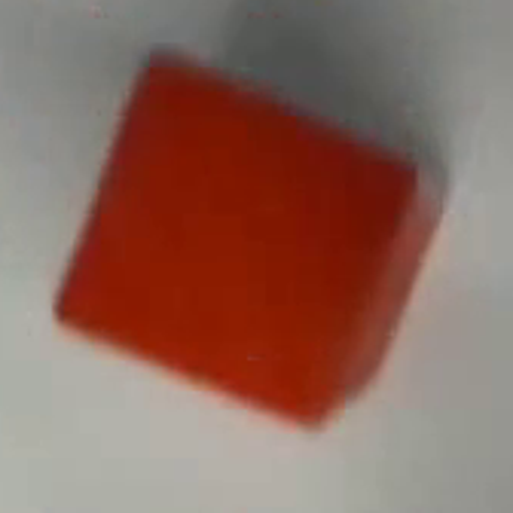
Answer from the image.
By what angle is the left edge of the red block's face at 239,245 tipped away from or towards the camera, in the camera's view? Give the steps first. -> Normal (right, down, forward): [-0.11, -0.03, -0.99]
Result: 7° away
